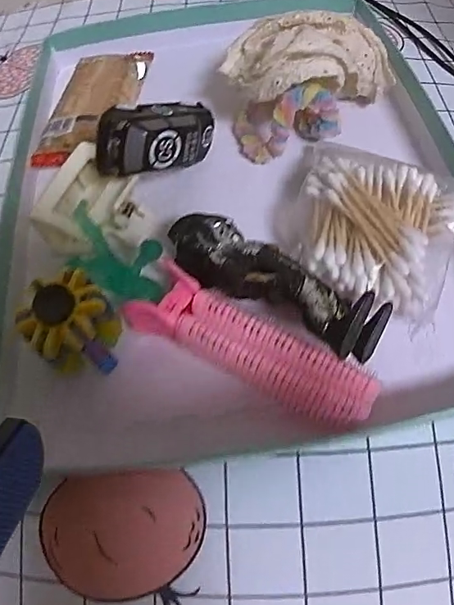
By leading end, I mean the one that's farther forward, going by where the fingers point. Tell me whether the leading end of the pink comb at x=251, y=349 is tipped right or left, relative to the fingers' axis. Left.
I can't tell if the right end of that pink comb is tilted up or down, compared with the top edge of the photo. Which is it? Down.
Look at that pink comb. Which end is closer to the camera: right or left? Right.
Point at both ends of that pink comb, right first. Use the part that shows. x=369, y=413 and x=135, y=282
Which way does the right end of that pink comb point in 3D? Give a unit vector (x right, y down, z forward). (0.84, 0.46, -0.30)
